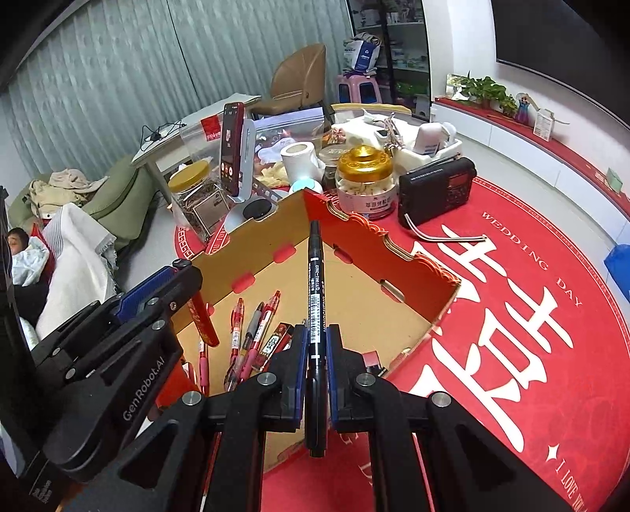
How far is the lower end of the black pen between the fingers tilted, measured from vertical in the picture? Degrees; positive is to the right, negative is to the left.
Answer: 1
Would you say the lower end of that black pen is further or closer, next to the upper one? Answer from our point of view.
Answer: Closer.
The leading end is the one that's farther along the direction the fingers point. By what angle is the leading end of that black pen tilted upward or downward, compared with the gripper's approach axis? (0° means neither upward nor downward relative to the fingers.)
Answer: 36 degrees upward.
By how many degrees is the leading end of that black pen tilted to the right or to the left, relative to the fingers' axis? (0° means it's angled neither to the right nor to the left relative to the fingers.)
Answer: 1 degree to the left.
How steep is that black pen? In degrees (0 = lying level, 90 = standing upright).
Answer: 0 degrees.
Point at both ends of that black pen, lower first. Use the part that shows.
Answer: (x=318, y=457) and (x=315, y=220)
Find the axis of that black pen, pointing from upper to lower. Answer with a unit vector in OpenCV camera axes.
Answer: x=0.00, y=0.74, z=-0.68
